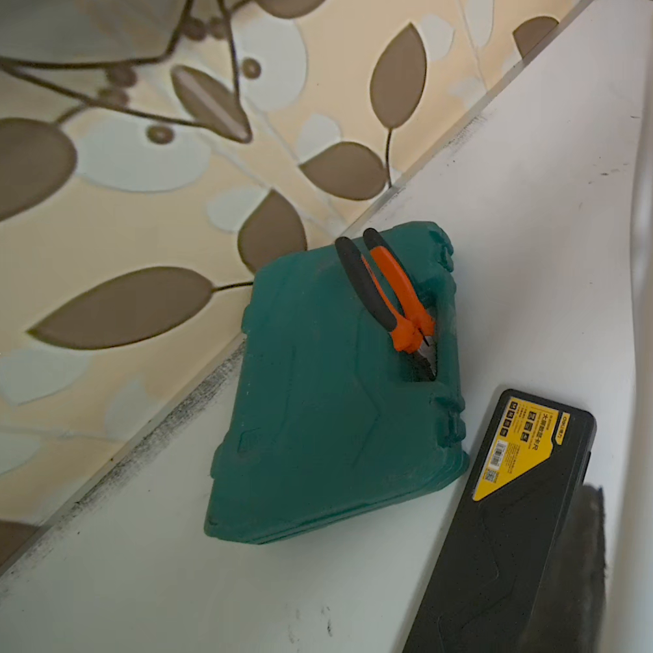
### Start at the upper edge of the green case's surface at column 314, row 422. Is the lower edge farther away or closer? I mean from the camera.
closer

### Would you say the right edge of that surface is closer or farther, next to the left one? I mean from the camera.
closer

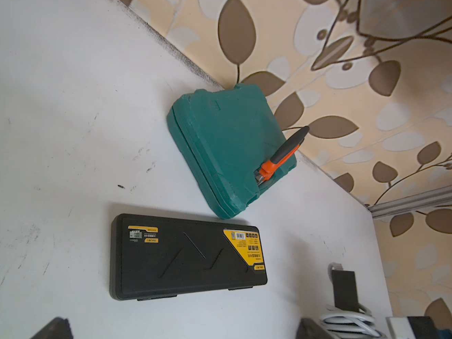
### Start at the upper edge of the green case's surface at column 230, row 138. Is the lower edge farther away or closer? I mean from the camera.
closer

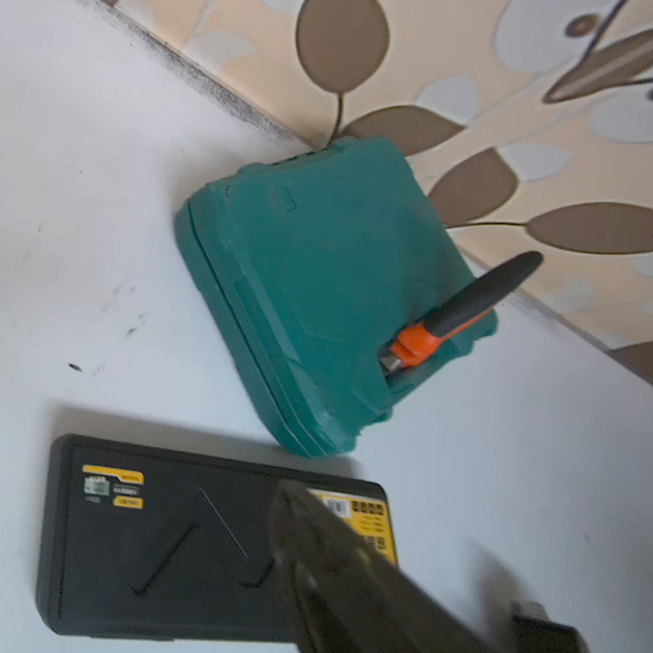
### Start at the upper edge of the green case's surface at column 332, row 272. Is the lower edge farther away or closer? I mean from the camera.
closer

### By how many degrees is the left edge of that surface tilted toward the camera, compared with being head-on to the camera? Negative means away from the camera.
52

